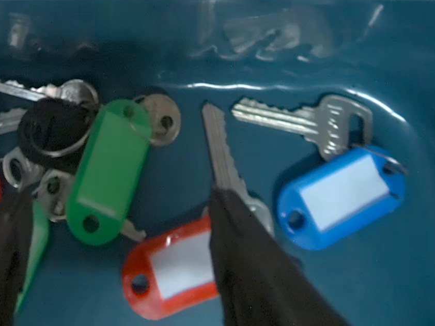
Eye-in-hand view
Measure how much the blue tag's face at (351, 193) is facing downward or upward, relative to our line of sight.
9° down.
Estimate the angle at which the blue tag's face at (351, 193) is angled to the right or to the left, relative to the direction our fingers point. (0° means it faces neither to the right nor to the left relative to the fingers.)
0°.
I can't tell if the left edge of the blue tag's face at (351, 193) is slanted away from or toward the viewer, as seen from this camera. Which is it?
Toward.
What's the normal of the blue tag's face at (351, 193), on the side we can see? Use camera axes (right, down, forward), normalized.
x=0.26, y=0.12, z=-0.96
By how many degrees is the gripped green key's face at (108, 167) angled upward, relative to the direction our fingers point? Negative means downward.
41
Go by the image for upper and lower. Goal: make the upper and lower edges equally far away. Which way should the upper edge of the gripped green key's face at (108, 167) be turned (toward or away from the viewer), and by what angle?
Turn it 9° away from the viewer.
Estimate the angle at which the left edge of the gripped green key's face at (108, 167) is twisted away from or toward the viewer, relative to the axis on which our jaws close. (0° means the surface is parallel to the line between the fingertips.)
3° toward.
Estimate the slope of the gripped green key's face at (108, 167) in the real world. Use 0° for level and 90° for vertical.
6°.
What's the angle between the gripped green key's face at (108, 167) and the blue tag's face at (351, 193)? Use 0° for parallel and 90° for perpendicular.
4°.
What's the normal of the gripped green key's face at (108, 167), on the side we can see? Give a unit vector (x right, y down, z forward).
x=0.32, y=0.12, z=-0.94
